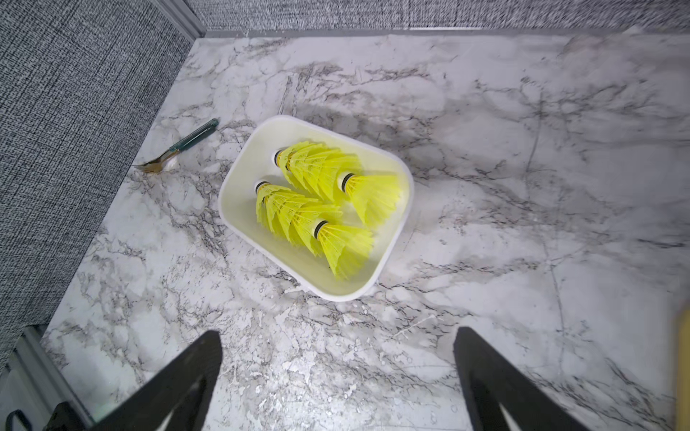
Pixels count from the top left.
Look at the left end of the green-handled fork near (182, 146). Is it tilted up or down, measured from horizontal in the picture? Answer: down
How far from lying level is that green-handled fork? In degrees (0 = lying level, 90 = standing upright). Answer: 0 degrees
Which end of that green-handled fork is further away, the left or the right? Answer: left
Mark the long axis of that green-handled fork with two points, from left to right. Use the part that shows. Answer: (142, 174) and (218, 121)
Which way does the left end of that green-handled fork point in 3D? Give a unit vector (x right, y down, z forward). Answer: (-0.88, 0.46, 0.14)
